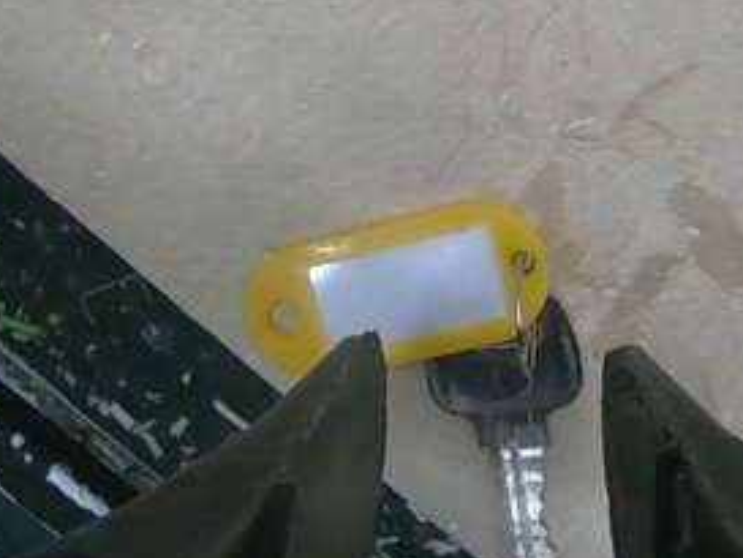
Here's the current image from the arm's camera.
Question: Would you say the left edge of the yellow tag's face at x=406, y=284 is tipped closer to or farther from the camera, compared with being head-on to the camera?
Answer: farther

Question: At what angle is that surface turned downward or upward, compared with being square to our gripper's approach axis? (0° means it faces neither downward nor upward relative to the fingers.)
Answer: up by 38°

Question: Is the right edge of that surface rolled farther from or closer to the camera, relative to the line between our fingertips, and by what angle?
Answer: closer by 6°

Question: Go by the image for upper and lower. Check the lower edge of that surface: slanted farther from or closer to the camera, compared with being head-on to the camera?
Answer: farther

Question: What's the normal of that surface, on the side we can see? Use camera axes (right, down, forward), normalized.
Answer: (-0.22, 0.24, -0.95)

